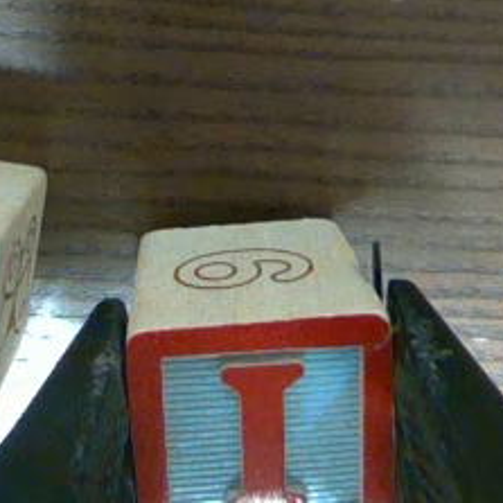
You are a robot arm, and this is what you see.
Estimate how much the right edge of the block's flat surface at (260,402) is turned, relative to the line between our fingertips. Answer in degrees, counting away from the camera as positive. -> 4
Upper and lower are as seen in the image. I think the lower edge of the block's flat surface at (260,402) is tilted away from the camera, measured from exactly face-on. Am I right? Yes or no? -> Yes
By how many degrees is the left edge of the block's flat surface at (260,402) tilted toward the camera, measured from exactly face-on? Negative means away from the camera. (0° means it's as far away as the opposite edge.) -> 6
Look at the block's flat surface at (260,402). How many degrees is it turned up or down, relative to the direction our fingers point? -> Up by 16 deg
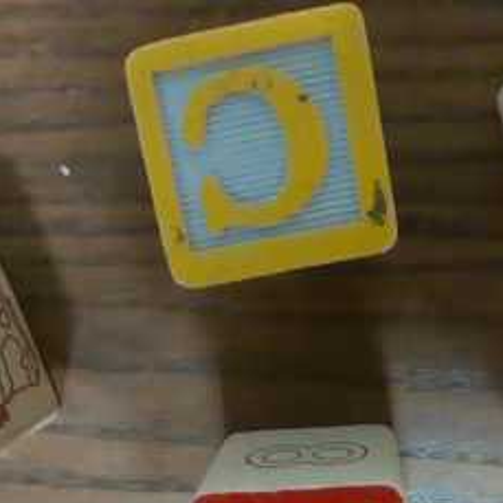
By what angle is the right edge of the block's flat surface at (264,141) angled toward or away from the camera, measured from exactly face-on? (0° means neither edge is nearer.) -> Toward the camera by 7 deg
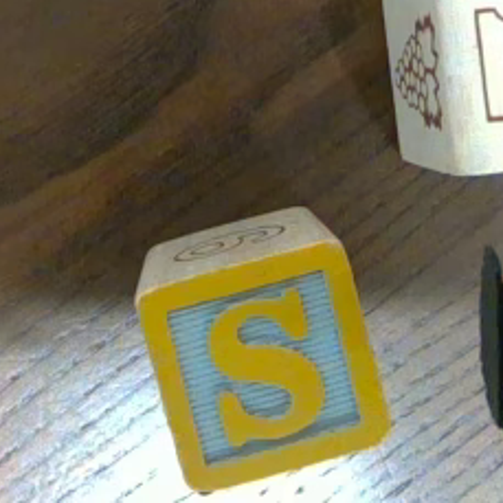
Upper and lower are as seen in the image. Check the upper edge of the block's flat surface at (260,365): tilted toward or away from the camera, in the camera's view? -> Toward the camera
